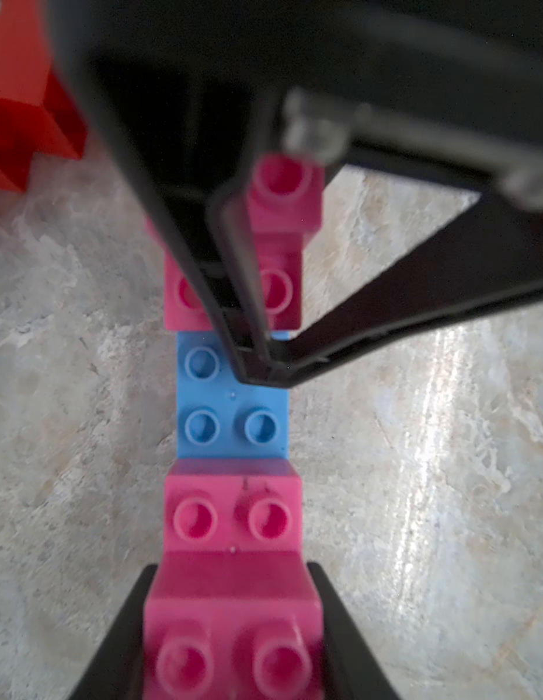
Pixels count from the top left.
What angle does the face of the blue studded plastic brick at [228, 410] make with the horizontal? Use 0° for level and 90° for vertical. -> 3 degrees
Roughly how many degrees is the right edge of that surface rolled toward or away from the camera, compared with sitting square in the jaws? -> 2 degrees toward the camera
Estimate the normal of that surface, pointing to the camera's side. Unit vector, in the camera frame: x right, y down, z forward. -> x=0.05, y=-0.09, z=-0.99
